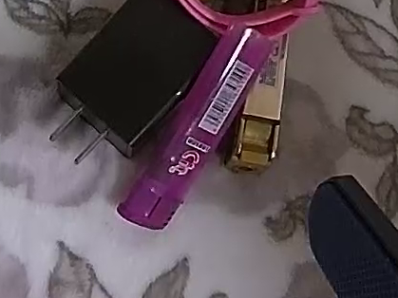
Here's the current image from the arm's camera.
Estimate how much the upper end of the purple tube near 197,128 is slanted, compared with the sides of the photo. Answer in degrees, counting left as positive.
-31
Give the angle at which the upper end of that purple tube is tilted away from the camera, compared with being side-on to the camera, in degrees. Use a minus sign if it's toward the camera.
-7
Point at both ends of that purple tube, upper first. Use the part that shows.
255,28 and 135,225
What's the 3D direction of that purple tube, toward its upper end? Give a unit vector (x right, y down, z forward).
[0.52, -0.84, -0.14]
